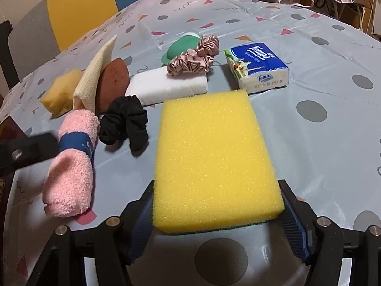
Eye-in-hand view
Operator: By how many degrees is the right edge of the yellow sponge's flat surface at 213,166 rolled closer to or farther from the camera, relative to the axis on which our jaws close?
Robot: 5° closer
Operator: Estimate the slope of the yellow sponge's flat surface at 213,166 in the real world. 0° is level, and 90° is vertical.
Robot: 3°
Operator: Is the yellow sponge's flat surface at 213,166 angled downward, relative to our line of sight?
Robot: nope
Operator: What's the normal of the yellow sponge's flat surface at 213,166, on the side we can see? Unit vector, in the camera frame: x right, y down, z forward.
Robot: x=-0.19, y=-0.61, z=-0.77
